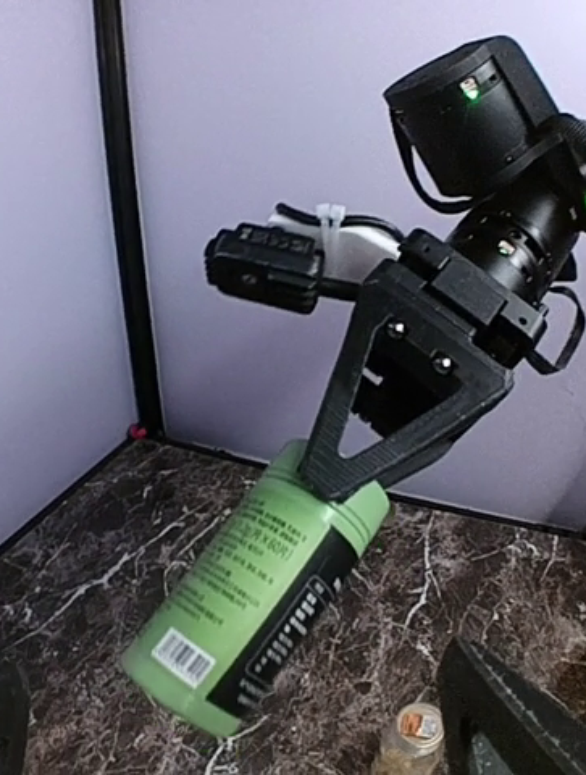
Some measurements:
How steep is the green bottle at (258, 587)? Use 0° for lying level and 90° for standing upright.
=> 29°.
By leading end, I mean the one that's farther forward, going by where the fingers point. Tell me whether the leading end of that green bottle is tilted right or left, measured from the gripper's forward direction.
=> Right.
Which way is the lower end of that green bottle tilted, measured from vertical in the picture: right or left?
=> Left.
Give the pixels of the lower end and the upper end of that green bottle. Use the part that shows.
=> (171, 712) and (340, 459)
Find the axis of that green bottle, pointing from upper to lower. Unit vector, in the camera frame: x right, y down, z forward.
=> x=-0.51, y=0.76, z=-0.40
